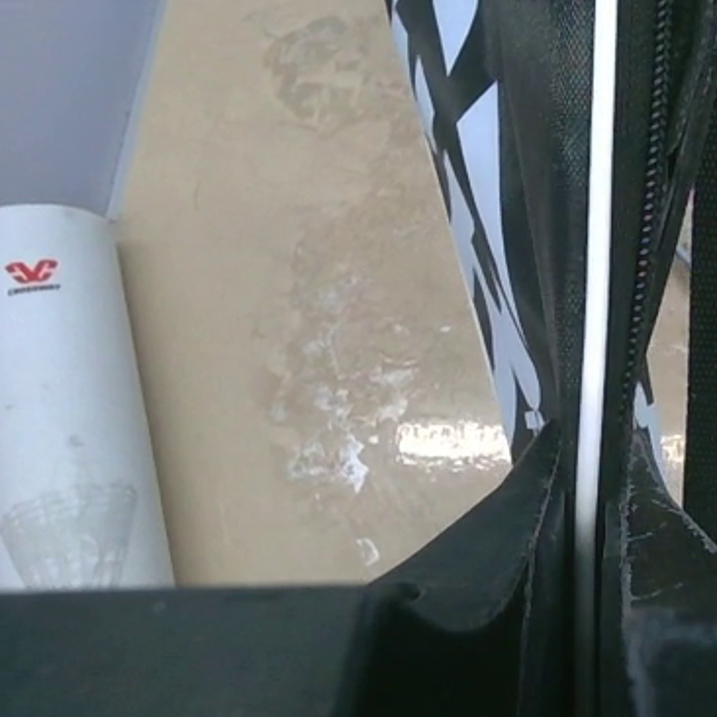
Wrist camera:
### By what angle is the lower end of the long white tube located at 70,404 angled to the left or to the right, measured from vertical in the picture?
6° right.

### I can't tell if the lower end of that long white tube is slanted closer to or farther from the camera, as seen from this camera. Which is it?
Closer.

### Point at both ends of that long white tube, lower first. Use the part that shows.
91,605 and 51,206

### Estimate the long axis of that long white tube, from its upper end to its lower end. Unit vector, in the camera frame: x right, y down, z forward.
[0.20, 0.93, -0.31]

